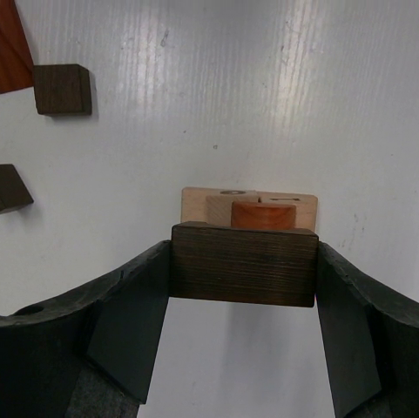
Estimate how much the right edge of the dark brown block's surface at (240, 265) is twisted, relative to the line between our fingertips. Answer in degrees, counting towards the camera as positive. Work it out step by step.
Normal (right, down, forward): x=-0.19, y=0.04, z=-0.98
Line between the fingertips: x=0.99, y=0.00, z=-0.14
Result: 3

